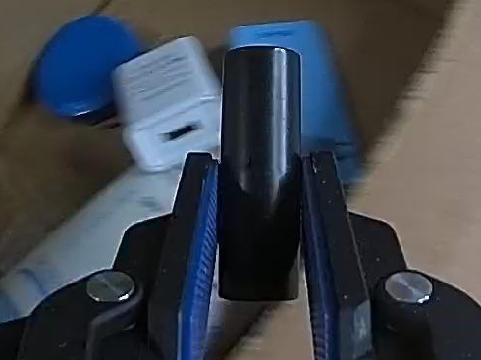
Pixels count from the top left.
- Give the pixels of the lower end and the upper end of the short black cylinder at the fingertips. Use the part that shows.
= x=249, y=301 and x=270, y=47
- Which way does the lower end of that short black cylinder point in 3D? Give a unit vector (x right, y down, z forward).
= x=-0.09, y=1.00, z=0.03
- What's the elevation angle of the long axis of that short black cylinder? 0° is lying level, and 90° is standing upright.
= 20 degrees
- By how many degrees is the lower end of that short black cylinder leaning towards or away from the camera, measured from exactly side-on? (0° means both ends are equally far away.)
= 1 degree away
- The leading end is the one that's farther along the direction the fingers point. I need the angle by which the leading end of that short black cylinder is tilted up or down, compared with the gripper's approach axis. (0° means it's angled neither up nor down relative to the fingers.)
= 61 degrees up
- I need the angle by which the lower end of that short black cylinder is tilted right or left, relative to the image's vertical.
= 5 degrees left
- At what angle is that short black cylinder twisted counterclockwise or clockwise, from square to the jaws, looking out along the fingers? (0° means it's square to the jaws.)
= 5 degrees clockwise
